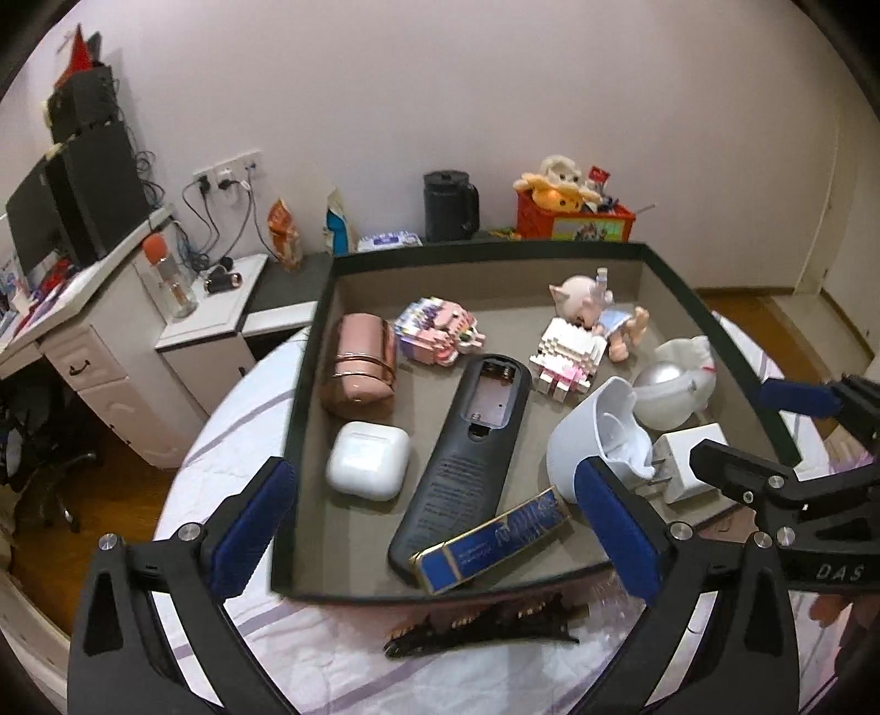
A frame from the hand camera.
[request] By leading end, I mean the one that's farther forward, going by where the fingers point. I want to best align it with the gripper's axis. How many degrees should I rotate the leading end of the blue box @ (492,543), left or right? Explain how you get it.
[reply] Ends: right (563,501); left (417,579)
Axis, left to right (right, down, forward): [0.88, -0.23, 0.42]
Fingers: [-0.04, -0.25, 0.97]
Result: turn it 64° left
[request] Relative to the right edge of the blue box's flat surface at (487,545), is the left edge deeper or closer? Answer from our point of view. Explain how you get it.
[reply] Normal (right, down, forward): [0.22, -0.58, -0.78]
Result: closer
